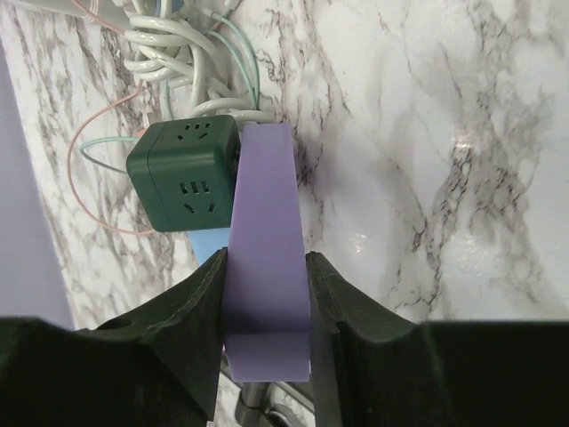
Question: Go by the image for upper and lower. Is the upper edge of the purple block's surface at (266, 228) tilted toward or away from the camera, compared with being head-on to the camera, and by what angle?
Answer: away by 47 degrees

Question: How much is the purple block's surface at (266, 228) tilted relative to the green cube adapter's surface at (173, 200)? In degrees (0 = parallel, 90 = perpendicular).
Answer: 87 degrees

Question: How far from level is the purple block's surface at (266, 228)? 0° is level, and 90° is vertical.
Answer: 69 degrees

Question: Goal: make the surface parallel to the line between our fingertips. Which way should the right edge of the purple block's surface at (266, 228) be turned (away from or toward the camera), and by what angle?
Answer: turn it away from the camera by 1 degree

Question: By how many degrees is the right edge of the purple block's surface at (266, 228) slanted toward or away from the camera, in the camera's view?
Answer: toward by 6 degrees

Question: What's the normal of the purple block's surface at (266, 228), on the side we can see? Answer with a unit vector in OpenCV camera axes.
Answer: x=-0.03, y=-0.76, z=-0.65

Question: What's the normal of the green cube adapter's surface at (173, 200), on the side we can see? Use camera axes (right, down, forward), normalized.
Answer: x=-0.03, y=0.61, z=-0.79

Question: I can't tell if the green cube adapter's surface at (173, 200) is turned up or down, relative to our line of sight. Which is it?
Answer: down

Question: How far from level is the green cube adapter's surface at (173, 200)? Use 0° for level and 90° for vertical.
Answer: 39 degrees

